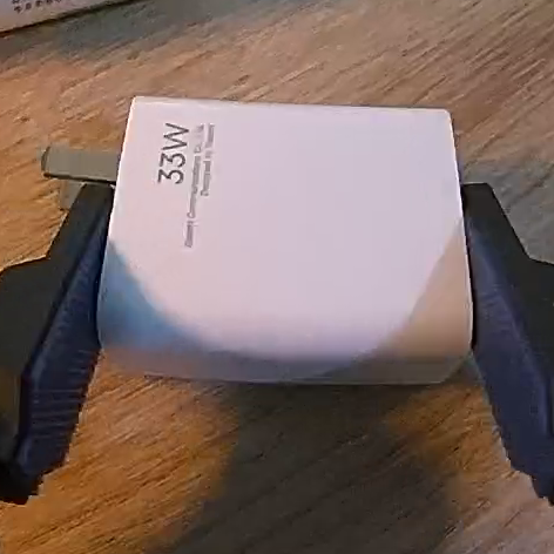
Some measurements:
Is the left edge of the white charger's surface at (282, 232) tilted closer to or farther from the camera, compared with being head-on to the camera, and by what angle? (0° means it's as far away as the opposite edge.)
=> closer by 1°
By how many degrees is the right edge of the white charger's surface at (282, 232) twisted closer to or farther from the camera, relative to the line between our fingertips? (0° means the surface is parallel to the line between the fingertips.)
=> farther by 1°
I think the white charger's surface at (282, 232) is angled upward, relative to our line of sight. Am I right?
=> yes
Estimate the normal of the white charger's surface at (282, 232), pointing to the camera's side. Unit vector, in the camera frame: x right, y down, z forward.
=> [0.01, -0.36, -0.93]
